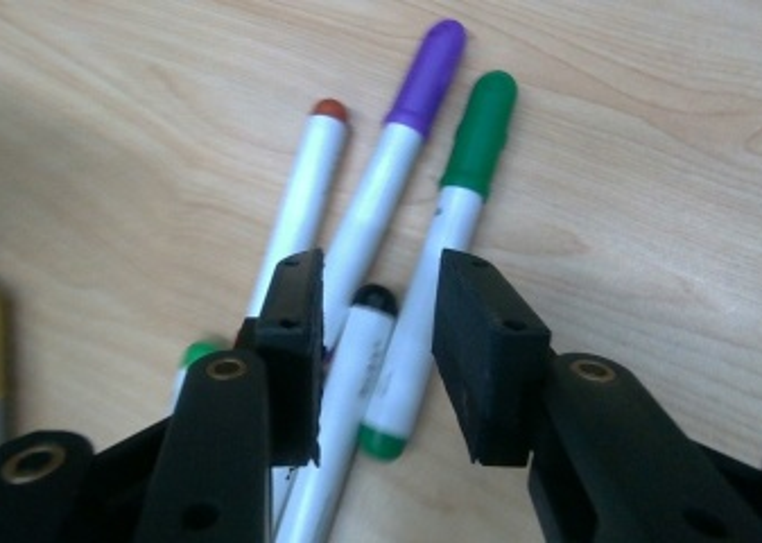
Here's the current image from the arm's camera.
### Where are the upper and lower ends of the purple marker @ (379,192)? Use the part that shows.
(452,20) and (313,345)

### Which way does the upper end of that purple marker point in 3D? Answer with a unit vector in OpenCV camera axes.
(0.38, -0.91, 0.16)

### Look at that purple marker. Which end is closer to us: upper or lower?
lower

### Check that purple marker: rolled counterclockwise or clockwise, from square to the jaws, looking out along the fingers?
CW

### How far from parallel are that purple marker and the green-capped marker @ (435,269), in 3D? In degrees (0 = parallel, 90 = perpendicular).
4 degrees

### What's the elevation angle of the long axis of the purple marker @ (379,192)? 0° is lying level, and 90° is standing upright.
1 degree

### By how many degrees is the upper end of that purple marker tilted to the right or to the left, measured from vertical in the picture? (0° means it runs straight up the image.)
23 degrees right

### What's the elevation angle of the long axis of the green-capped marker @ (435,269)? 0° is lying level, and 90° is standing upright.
1 degree

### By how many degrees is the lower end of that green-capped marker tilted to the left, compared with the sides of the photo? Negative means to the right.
18

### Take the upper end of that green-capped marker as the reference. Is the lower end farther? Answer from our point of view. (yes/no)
no

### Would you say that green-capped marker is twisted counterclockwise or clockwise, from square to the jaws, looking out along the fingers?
CW

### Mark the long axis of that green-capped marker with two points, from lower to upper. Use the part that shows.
(375,457) and (498,72)

